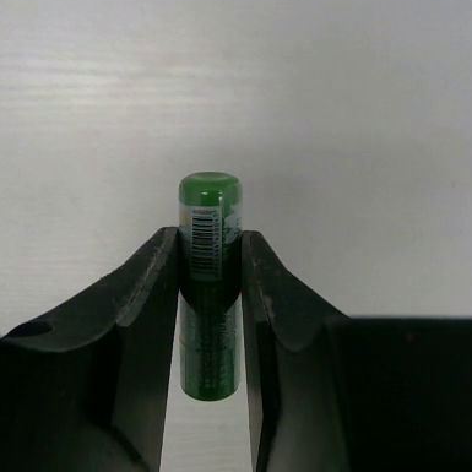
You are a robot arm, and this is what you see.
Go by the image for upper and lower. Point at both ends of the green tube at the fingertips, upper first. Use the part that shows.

(211, 172) and (210, 400)

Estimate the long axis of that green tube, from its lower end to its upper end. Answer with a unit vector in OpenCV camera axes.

x=0.02, y=-0.95, z=-0.31

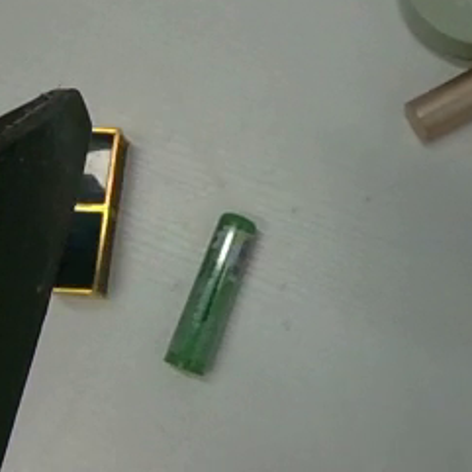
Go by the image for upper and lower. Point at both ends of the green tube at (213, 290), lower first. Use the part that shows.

(185, 371) and (240, 215)

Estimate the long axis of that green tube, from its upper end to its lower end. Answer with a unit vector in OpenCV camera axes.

x=-0.33, y=0.94, z=-0.08

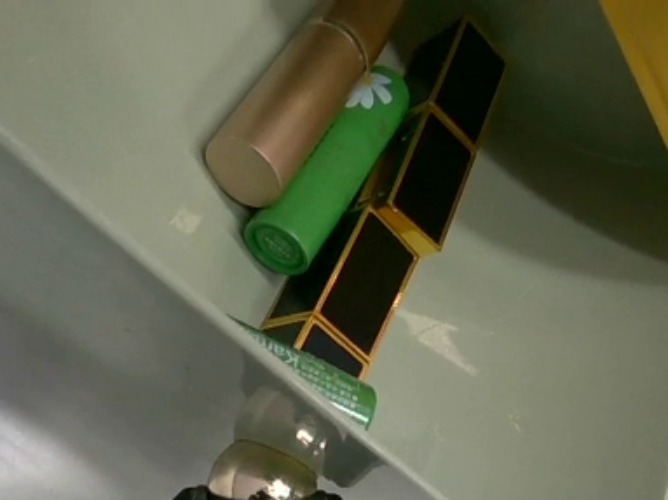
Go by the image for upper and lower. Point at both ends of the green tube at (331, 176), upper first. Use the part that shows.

(401, 74) and (267, 269)

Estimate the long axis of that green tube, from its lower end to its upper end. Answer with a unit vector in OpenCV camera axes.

x=0.47, y=-0.70, z=0.53

